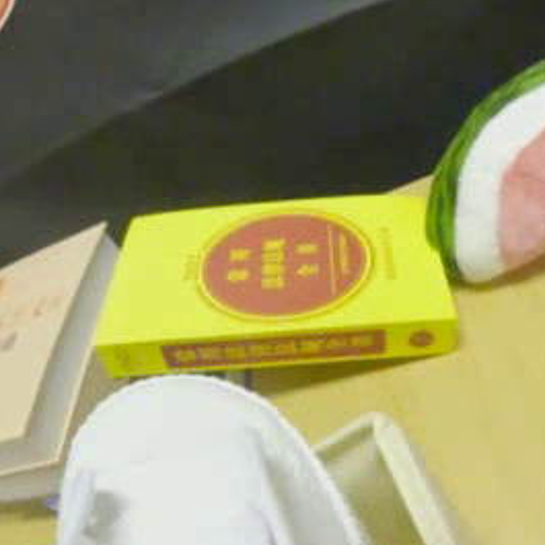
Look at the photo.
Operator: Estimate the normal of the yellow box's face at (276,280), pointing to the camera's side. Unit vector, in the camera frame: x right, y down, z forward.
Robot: [-0.11, -0.73, -0.68]
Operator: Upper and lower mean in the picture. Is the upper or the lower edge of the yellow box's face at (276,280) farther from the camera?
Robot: The upper edge.
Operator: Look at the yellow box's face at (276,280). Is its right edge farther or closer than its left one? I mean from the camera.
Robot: Closer.
